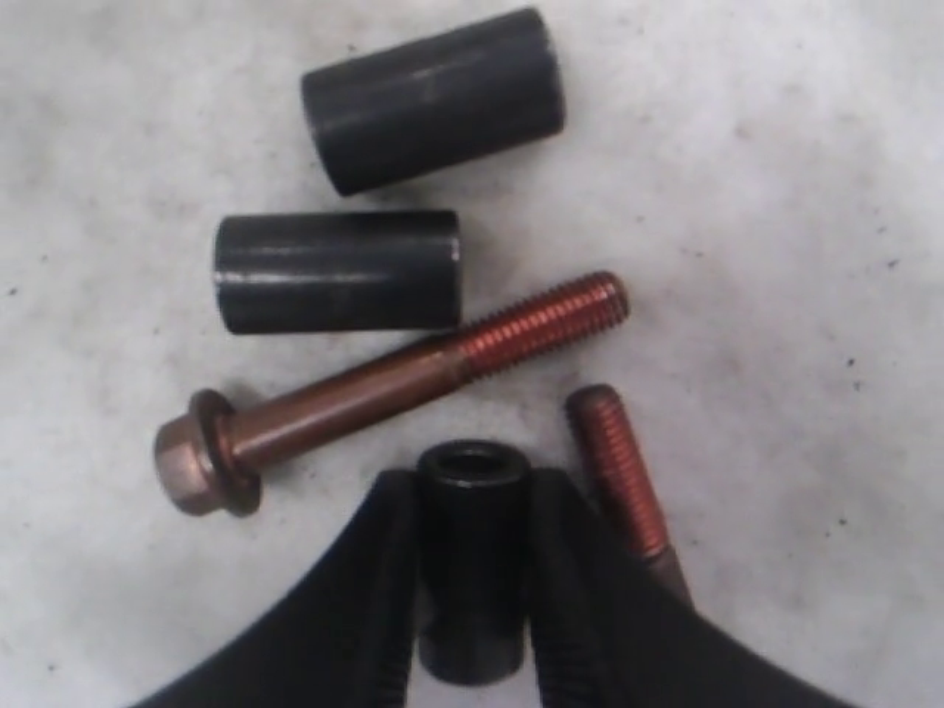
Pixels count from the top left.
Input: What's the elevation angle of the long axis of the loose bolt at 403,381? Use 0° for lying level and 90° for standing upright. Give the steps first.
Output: Ends: right 625,290; left 160,481
Axis, left to right (right, down, forward): [0.93, -0.38, 0.03]
Up: [0.05, 0.24, -0.97]
Result: 5 deg.
